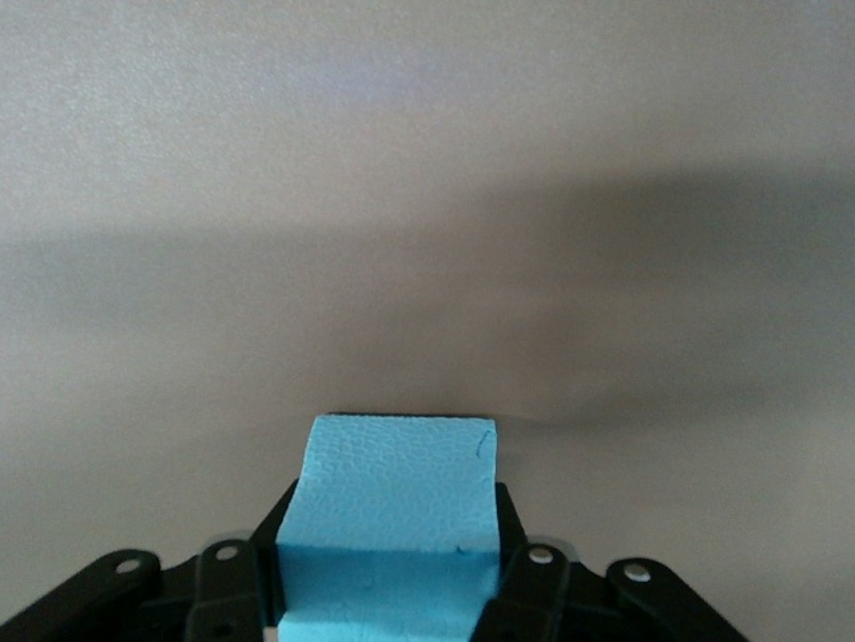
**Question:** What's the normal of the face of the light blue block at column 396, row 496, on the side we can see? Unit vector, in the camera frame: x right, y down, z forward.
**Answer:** x=0.03, y=-0.89, z=-0.46

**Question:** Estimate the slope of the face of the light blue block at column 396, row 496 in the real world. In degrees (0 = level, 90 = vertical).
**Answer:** 80°

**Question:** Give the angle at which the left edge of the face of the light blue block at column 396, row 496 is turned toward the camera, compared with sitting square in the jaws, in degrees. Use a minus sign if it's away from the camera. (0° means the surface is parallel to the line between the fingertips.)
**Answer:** 3

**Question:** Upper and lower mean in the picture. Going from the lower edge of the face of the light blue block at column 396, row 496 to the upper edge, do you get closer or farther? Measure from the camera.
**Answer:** farther

